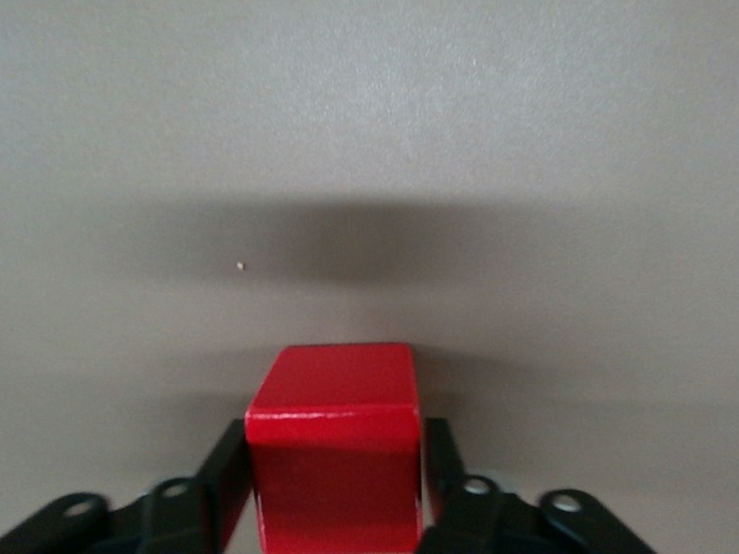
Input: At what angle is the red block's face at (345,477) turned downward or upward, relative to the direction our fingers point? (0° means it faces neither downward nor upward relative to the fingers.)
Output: 6° down
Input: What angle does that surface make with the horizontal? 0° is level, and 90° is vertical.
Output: 2°
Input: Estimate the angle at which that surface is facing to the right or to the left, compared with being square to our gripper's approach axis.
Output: 1° left
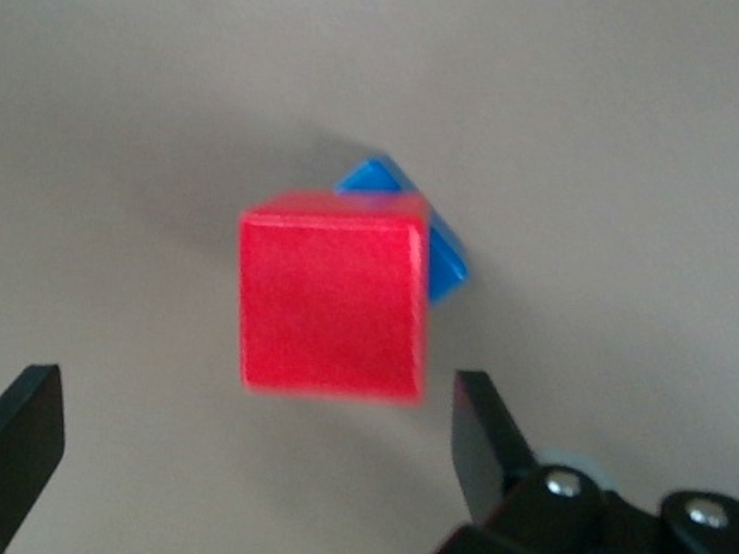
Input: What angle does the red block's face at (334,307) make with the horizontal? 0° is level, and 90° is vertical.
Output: 3°
